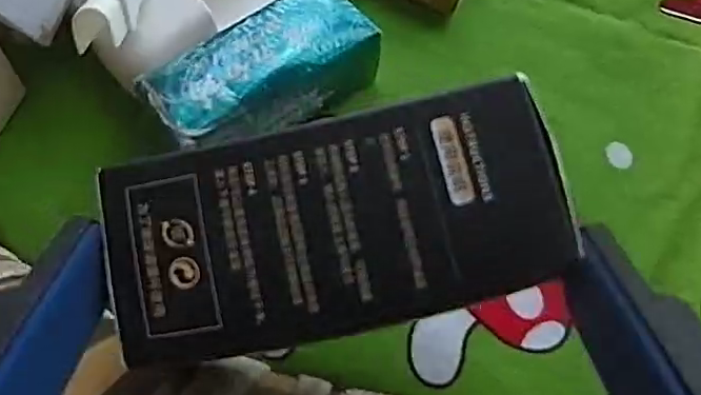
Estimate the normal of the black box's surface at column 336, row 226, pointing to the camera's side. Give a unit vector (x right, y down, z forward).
[-0.07, -0.10, -0.99]
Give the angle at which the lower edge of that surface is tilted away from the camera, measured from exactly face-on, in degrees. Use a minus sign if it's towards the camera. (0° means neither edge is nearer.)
-3
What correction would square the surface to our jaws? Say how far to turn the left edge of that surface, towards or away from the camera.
turn it 5 deg towards the camera
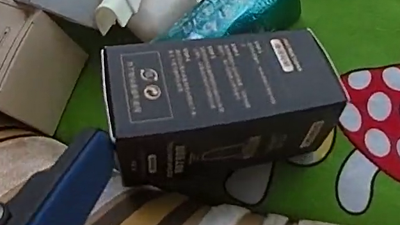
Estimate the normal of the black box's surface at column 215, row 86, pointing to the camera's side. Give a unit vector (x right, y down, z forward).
[0.17, -0.51, -0.84]
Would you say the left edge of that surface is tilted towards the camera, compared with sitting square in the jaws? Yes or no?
yes
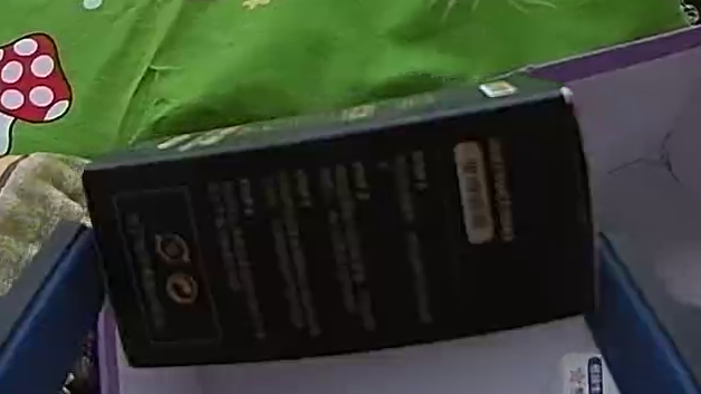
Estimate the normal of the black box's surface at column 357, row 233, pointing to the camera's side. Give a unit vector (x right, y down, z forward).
[-0.07, 0.16, -0.98]
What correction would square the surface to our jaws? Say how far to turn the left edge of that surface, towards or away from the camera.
turn it 5 deg towards the camera
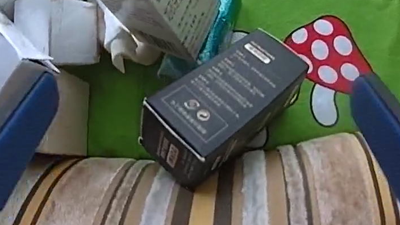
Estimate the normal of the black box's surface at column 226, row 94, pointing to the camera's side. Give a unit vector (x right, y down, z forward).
[0.19, -0.52, -0.83]
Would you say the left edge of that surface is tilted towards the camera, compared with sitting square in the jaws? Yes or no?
yes
